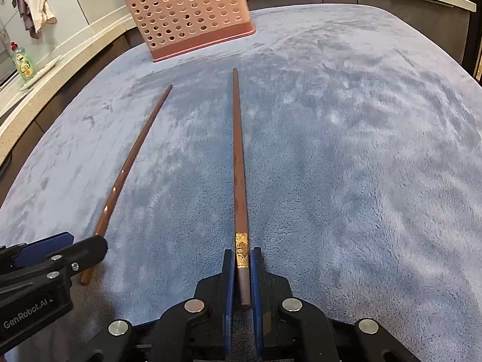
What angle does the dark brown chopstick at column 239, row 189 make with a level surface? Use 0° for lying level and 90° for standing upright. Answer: 1°.
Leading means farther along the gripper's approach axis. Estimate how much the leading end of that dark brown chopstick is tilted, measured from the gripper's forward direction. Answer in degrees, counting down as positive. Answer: -38
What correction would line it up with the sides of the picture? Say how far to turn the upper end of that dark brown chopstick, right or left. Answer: Turn it 2° right.
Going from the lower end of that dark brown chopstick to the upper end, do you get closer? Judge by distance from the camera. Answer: No.
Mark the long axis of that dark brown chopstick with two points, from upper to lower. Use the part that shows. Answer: column 235, row 68 and column 244, row 310
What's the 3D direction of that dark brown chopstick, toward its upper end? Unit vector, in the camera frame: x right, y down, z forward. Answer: x=-0.03, y=-0.75, z=0.66
